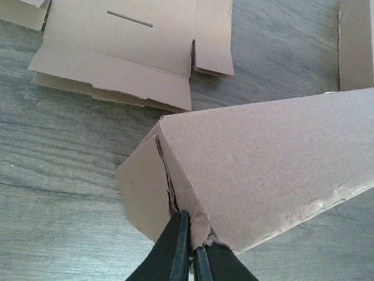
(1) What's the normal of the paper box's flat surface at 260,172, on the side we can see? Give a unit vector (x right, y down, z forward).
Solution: x=0.19, y=-0.66, z=-0.73
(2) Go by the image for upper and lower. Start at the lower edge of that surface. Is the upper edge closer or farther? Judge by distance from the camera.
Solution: Farther
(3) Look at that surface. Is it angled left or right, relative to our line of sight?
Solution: Right
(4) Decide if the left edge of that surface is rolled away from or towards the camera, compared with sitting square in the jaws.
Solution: Towards the camera
